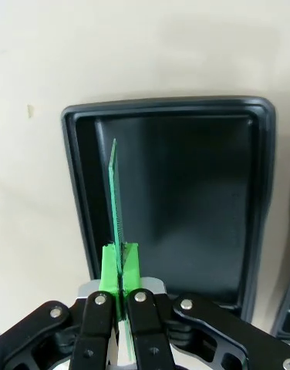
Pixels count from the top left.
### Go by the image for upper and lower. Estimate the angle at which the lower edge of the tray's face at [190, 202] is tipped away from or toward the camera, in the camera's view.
away from the camera by 24 degrees

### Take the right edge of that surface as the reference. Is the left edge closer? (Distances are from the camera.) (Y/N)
N

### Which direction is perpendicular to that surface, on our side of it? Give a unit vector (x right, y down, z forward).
x=-0.37, y=0.35, z=-0.86

